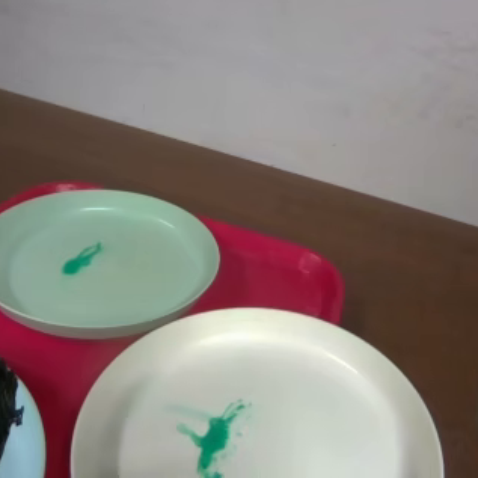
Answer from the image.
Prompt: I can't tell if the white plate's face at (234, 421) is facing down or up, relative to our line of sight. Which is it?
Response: Up

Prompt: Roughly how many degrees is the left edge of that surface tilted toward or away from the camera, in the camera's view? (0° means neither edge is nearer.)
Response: 9° toward the camera

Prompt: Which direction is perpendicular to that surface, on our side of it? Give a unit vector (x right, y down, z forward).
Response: [0.14, -0.82, -0.56]

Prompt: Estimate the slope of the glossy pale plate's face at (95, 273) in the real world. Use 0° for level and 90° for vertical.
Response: 3°

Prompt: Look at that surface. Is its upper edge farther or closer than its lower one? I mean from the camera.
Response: Farther

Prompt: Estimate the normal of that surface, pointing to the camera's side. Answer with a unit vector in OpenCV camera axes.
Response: [0.16, -0.81, -0.56]

